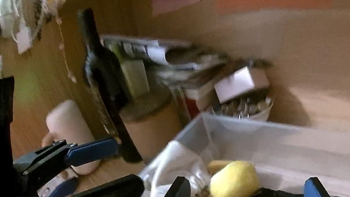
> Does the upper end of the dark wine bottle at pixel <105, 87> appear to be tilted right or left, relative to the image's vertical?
left
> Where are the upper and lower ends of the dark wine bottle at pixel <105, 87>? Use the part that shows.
<91, 6> and <134, 163>
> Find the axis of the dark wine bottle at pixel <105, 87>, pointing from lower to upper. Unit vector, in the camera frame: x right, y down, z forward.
x=-0.26, y=-0.94, z=-0.22
